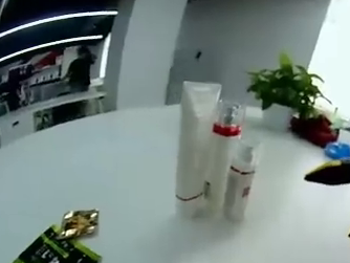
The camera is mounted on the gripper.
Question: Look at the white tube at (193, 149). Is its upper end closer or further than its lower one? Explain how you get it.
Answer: Ends: upper (203, 83); lower (187, 216)
Axis, lower to upper (right, down, forward): x=0.06, y=-0.97, z=-0.23
Result: closer

